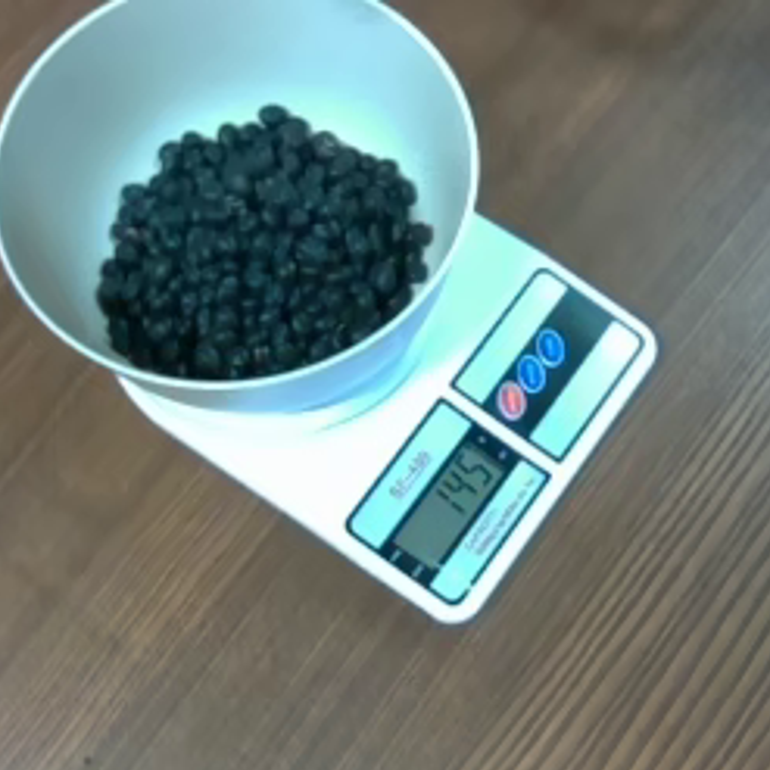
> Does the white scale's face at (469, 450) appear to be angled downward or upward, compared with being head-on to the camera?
Up
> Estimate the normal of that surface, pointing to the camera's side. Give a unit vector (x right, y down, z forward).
(0.00, -0.35, -0.94)
